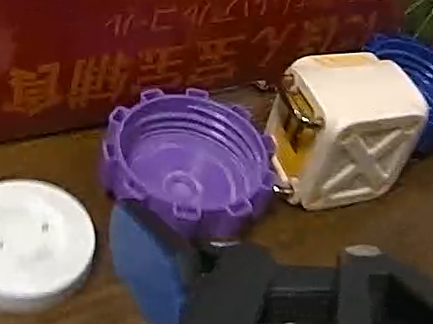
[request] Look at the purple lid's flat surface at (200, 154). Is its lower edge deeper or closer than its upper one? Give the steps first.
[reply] Normal (right, down, forward): x=0.20, y=-0.63, z=-0.75
Result: closer
